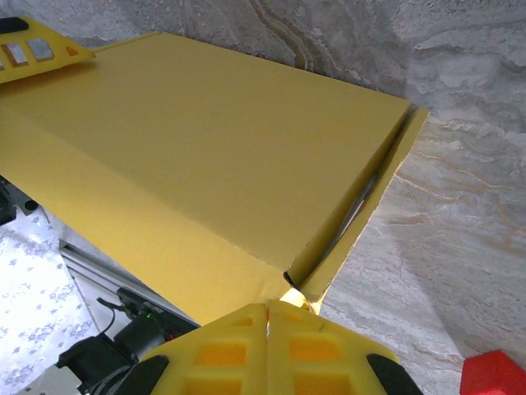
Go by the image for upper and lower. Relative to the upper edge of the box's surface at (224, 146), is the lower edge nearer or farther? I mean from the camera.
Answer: nearer
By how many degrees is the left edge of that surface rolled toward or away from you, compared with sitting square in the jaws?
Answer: 3° toward
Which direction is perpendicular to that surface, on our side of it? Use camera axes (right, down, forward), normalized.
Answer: [0.04, -0.72, -0.69]
